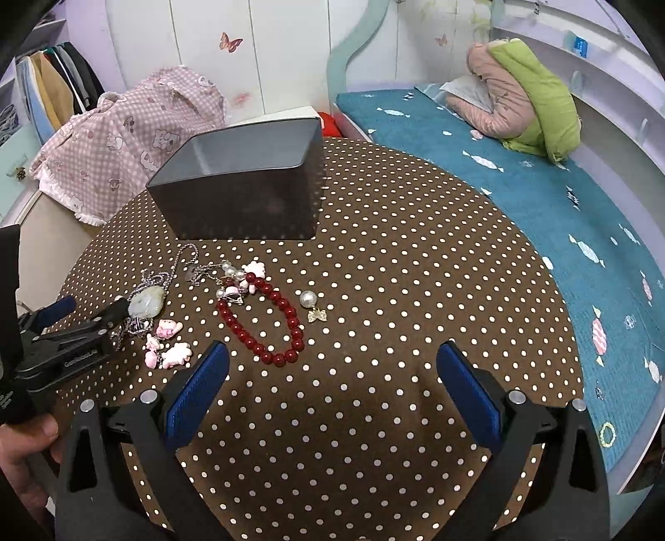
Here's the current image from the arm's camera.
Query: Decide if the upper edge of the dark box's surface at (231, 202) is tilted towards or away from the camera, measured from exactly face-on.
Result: Towards.
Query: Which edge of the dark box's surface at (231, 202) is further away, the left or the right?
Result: Left.
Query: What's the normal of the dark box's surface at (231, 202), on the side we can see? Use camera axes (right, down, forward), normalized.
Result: x=-0.09, y=0.81, z=-0.57
